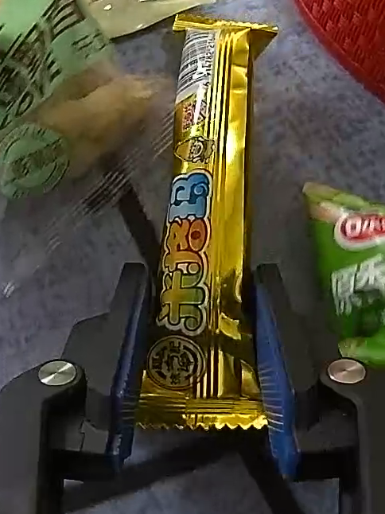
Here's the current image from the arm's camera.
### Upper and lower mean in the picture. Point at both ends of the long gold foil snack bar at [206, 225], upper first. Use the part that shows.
[217, 17] and [194, 431]

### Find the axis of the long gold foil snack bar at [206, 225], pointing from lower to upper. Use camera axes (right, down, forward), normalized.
[0.06, -0.95, 0.31]

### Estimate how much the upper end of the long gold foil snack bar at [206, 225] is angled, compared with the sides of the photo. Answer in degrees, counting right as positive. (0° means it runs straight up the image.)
3

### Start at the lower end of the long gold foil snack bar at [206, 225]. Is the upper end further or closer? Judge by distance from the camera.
further

